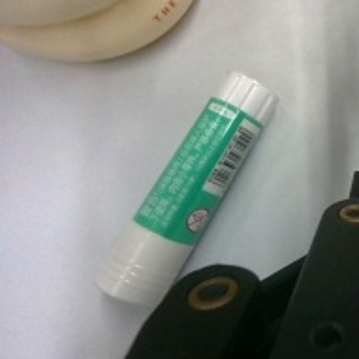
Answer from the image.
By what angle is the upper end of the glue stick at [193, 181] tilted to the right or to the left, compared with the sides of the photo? 31° right
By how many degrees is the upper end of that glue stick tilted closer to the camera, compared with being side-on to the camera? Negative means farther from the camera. 3
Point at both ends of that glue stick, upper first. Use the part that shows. [253, 81] and [122, 300]
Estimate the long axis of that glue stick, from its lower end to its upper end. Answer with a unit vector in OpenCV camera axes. x=0.46, y=-0.88, z=-0.06
